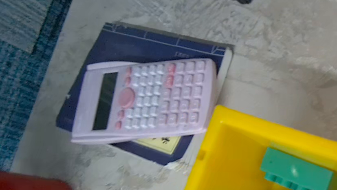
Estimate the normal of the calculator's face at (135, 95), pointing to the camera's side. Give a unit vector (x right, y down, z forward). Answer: [-0.68, -0.41, -0.61]
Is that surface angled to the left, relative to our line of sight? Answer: yes
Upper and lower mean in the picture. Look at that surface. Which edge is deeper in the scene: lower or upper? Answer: the upper edge
